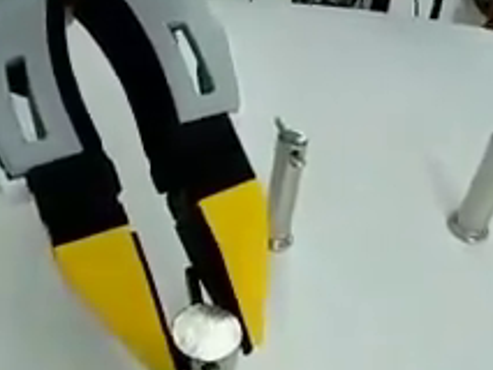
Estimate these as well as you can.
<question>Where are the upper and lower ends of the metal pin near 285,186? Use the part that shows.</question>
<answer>293,120 and 275,251</answer>
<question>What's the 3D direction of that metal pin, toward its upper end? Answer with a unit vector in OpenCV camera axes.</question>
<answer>(0.06, -0.79, -0.61)</answer>
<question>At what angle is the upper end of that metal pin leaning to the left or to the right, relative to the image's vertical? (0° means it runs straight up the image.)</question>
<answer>to the right by 8°</answer>
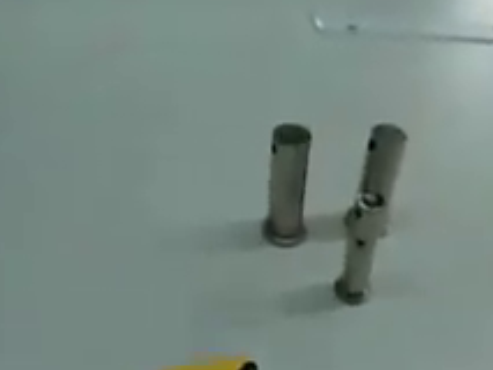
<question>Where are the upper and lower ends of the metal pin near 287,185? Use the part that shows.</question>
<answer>292,123 and 283,246</answer>
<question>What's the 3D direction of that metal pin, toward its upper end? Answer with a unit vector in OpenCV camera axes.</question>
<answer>(0.01, -0.78, -0.63)</answer>
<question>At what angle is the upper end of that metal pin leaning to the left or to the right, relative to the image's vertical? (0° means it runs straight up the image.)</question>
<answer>to the right by 4°</answer>
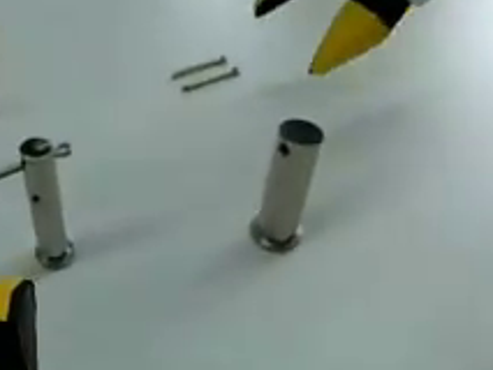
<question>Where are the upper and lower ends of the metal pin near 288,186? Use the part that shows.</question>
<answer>303,120 and 272,251</answer>
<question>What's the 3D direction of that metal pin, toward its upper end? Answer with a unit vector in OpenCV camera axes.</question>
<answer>(0.12, -0.72, -0.69)</answer>
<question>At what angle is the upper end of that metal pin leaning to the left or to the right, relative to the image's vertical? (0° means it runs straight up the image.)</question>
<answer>to the right by 13°</answer>
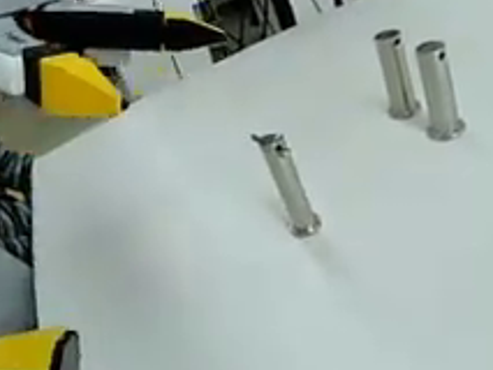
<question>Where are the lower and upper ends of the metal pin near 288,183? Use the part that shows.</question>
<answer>309,235 and 268,131</answer>
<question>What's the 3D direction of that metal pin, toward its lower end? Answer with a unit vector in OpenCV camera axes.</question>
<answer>(0.35, 0.78, 0.52)</answer>
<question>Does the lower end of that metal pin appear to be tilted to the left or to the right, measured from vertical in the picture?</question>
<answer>to the right</answer>
